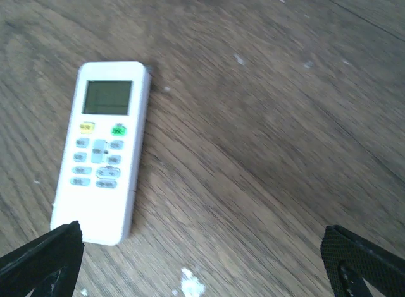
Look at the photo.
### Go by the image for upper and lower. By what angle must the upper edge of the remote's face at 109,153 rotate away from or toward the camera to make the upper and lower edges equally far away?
Turn it toward the camera by 12°

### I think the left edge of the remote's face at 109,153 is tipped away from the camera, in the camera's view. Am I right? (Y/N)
Y

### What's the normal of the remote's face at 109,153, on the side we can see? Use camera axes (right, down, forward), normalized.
x=-0.16, y=-0.20, z=-0.97

